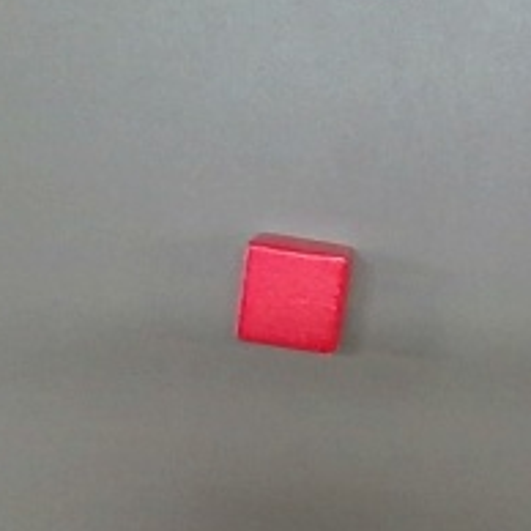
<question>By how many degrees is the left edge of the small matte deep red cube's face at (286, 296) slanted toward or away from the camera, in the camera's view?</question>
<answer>Toward the camera by 1°</answer>
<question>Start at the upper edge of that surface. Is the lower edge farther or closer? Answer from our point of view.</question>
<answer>Farther</answer>
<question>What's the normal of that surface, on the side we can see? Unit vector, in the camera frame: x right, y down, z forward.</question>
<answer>[0.00, 0.25, -0.97]</answer>
